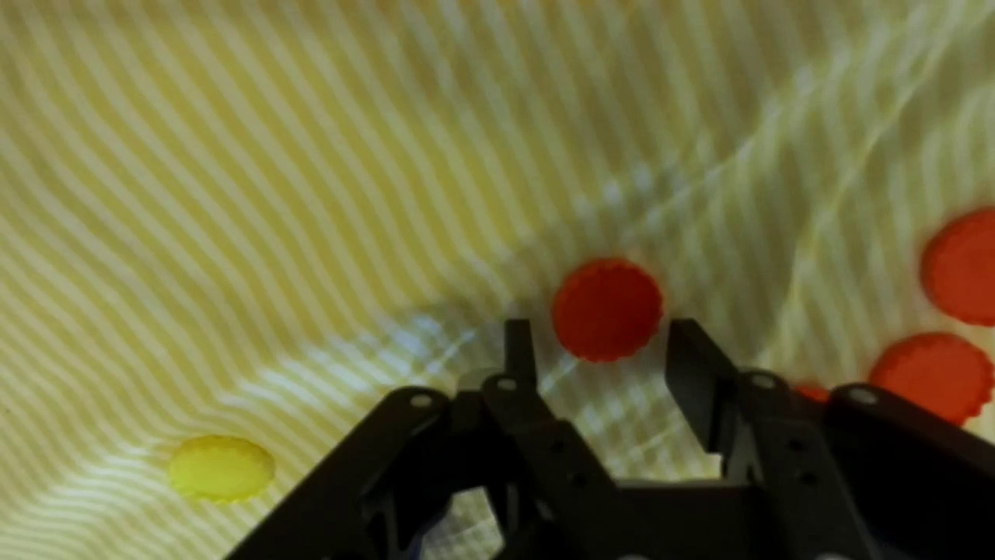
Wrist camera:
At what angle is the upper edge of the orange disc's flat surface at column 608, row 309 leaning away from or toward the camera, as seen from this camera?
31° toward the camera
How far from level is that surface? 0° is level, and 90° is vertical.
1°
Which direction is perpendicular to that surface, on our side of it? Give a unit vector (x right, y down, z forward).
x=0.01, y=0.46, z=-0.89
